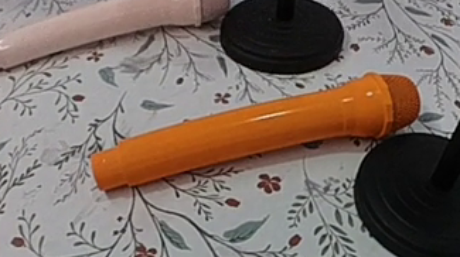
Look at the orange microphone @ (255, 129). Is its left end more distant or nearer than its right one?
Nearer
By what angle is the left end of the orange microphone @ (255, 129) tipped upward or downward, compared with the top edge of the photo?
14 degrees down
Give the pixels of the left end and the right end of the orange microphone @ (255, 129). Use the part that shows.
(94, 175) and (419, 96)
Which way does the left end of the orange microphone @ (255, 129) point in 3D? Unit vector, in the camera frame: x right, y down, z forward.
[-0.97, 0.22, -0.12]
